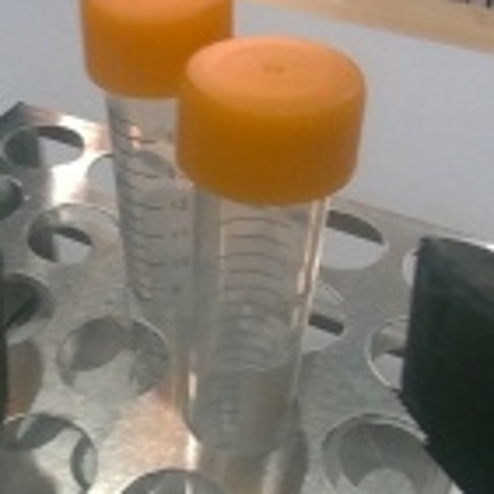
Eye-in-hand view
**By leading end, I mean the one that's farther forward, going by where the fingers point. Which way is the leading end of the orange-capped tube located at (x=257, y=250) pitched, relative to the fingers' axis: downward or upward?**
Downward.

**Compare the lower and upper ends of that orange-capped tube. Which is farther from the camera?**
The lower end.

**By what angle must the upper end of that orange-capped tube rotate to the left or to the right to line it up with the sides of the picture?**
Turn it to the left by 6 degrees.

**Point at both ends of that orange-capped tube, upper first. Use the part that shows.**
(x=279, y=39) and (x=235, y=454)

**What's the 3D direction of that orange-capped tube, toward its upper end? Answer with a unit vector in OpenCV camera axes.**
x=0.07, y=-0.75, z=-0.66

